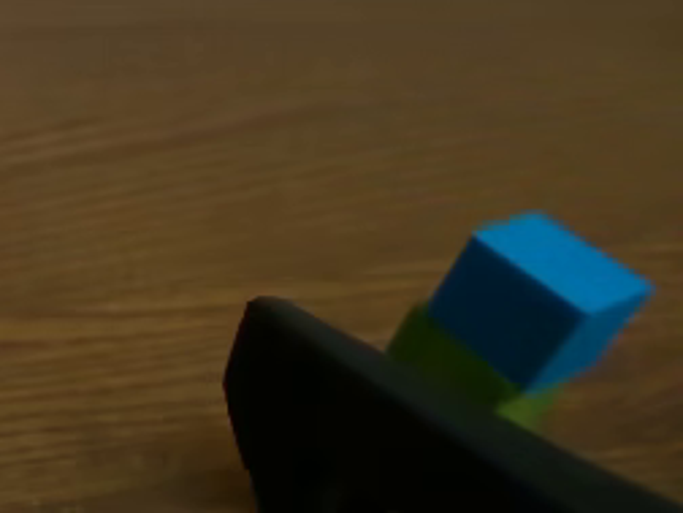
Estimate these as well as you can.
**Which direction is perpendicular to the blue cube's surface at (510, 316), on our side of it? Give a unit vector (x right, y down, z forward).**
x=-0.61, y=0.23, z=-0.76

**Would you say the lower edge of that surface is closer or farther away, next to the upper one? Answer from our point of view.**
farther away

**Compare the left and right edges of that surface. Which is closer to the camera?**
the right edge

